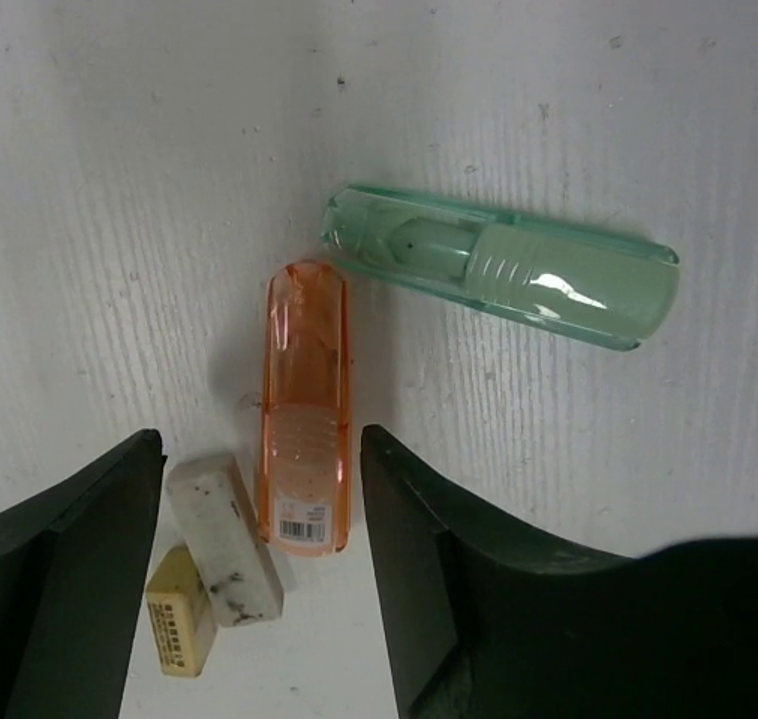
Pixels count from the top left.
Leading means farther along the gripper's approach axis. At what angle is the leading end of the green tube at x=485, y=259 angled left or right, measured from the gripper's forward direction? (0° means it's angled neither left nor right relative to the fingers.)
left by 74°
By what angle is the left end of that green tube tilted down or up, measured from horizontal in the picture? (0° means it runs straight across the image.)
up by 15°
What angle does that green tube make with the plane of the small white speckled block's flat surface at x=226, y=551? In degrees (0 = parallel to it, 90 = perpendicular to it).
4°
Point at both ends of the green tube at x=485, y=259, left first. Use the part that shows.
x=324, y=215 and x=669, y=309
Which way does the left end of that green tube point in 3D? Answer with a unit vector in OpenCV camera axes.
[-0.96, -0.28, -0.06]
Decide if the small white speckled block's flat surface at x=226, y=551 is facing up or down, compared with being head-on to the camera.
down
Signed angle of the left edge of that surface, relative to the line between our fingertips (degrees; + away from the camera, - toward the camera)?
6
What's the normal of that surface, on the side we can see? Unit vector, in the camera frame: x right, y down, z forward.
[0.05, 0.26, -0.96]
